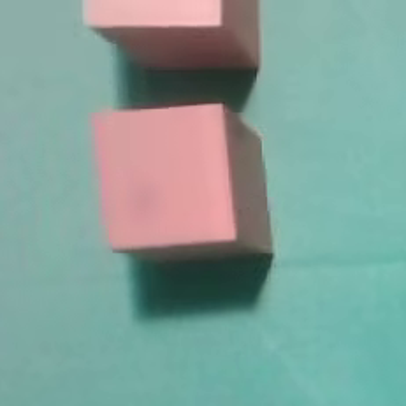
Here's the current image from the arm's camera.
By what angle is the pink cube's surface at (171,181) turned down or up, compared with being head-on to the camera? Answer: up by 8°
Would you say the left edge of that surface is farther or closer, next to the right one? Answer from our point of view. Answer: farther
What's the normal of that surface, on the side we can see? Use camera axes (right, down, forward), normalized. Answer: (-0.33, -0.12, -0.94)
